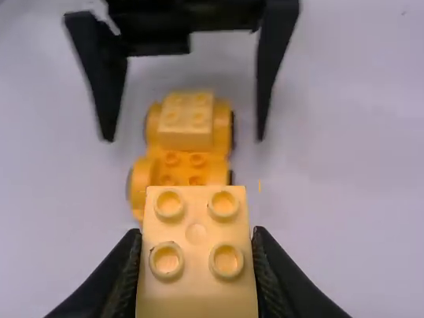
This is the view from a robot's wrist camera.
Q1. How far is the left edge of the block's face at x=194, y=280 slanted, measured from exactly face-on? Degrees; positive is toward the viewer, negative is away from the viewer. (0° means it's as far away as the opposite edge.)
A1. 0

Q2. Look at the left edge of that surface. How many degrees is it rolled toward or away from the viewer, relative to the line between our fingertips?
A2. 1 deg toward

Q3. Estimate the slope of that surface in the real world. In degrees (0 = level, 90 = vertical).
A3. 9 deg

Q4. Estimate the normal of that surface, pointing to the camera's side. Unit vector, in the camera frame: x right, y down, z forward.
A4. (0.04, -0.43, -0.90)

